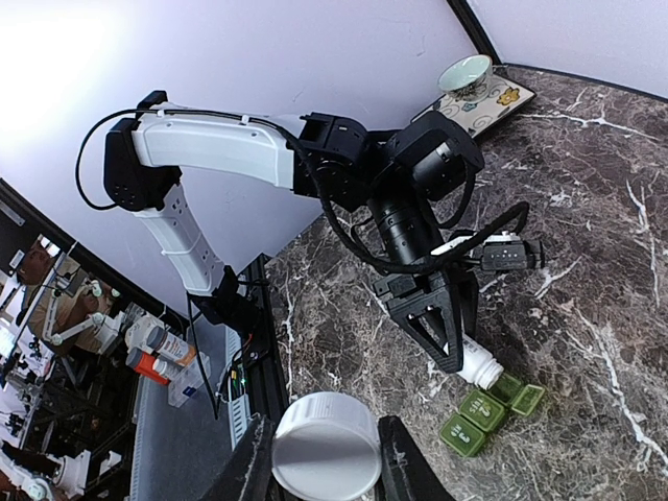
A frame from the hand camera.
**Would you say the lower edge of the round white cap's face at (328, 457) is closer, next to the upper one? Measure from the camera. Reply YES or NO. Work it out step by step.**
Normal (right, down, forward): (-0.10, 0.19, -0.98)
Result: NO

